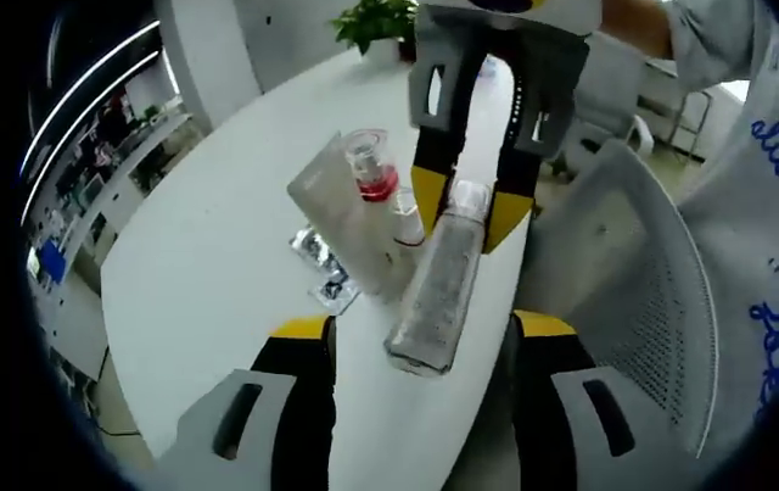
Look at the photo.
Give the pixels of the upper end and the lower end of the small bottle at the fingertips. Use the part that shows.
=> x=475, y=182 and x=409, y=372
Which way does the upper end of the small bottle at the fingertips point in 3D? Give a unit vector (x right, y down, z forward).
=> [0.40, -0.70, 0.59]
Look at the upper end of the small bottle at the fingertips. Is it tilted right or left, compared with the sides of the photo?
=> right
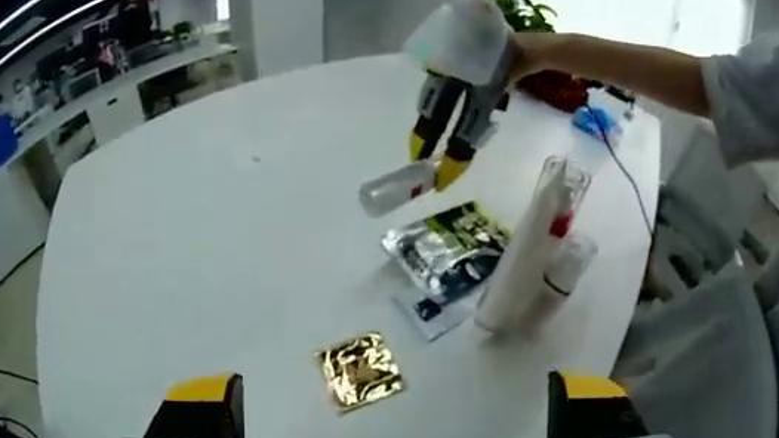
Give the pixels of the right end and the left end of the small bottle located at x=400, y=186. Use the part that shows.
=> x=439, y=167 and x=362, y=205
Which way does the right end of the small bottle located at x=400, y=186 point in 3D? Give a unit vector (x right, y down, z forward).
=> [0.76, -0.42, 0.50]
